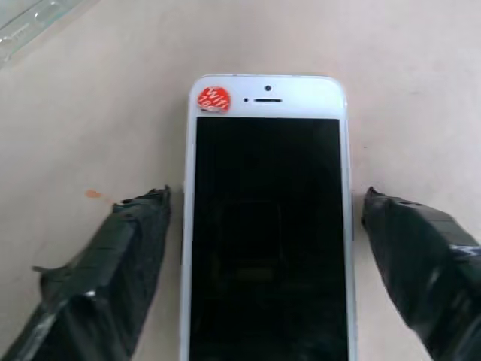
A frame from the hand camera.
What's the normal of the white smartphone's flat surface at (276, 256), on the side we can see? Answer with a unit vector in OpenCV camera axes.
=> (0.02, -0.20, -0.98)
